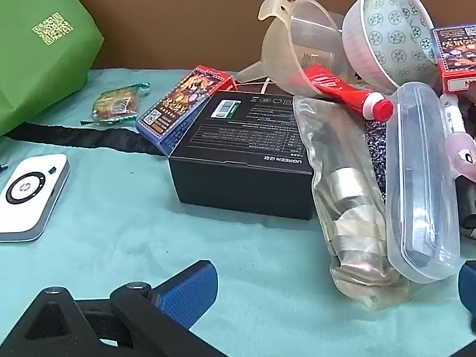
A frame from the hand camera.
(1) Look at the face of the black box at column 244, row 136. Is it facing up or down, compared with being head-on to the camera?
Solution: Up.
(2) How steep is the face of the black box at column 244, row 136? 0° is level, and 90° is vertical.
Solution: 0 degrees.
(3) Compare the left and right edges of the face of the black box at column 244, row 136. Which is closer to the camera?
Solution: The right edge.
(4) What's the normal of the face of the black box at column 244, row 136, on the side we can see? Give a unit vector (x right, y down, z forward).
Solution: [-0.10, -0.76, -0.64]
